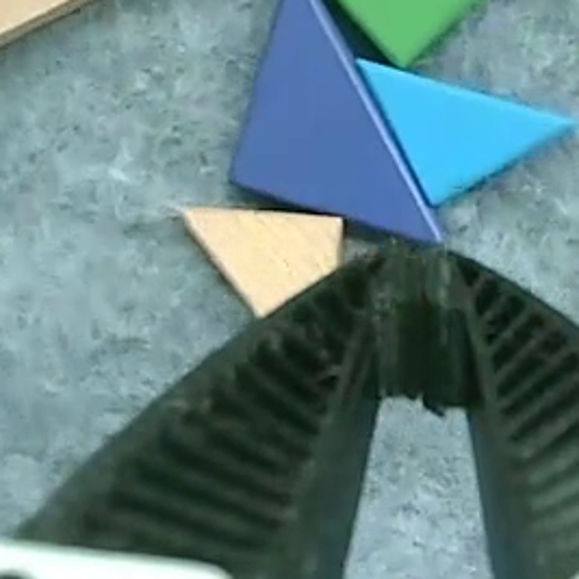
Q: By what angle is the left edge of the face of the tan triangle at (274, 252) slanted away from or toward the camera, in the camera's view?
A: Away by 9°
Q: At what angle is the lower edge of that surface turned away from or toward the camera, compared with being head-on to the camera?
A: Away by 9°
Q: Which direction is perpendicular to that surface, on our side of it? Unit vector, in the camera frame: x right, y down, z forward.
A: (-0.14, 0.19, -0.97)
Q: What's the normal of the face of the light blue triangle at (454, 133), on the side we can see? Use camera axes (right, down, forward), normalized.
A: (-0.22, 0.16, -0.96)
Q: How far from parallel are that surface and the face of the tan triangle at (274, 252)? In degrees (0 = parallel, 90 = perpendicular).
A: 5°
